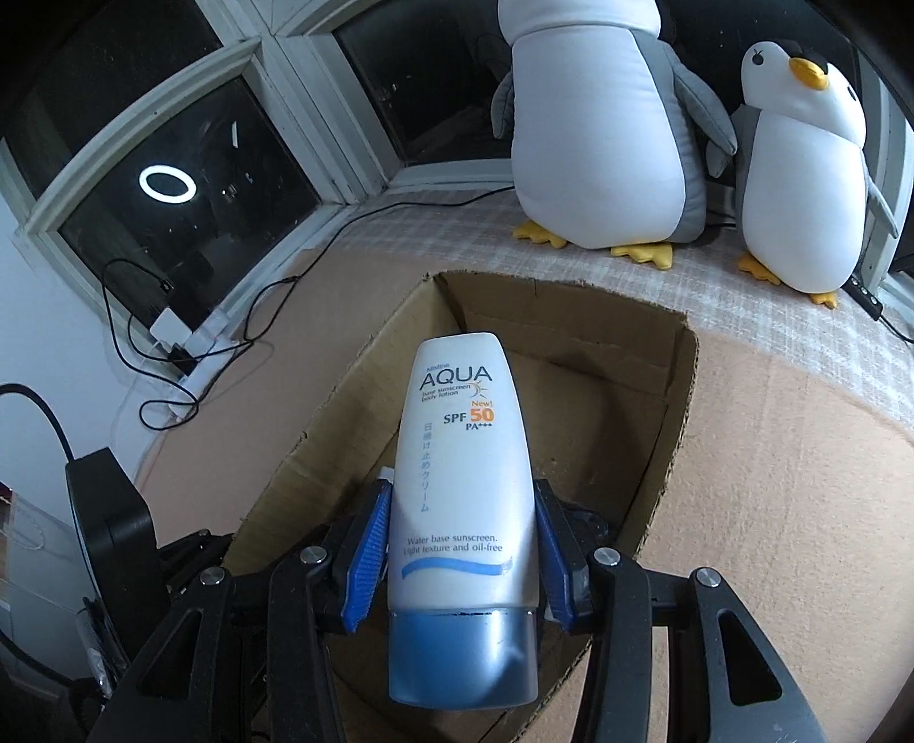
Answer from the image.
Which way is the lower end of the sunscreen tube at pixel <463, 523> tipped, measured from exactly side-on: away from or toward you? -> toward me
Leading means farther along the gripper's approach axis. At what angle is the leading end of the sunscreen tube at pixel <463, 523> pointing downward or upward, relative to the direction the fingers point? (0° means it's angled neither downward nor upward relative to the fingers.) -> 36 degrees upward
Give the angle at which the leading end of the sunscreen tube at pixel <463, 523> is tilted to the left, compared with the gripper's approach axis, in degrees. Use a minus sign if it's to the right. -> -2
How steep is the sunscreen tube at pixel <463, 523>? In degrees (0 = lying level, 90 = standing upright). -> 6 degrees
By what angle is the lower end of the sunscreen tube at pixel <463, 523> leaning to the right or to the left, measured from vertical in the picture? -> 1 degree to the left
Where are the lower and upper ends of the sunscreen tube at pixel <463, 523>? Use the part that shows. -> <458, 709> and <467, 333>
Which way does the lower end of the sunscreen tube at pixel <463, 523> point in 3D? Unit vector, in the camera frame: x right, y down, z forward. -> (-0.03, 0.73, -0.68)
